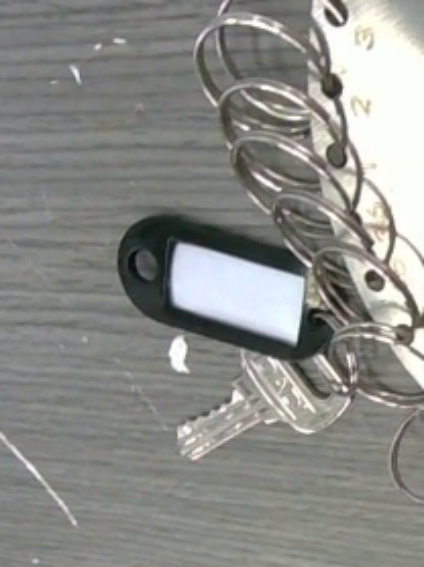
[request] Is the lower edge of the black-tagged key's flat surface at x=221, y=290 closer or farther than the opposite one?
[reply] farther
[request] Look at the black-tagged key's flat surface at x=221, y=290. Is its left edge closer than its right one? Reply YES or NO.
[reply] NO
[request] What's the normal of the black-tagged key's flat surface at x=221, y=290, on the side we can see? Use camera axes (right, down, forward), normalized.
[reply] [-0.57, 0.22, -0.79]
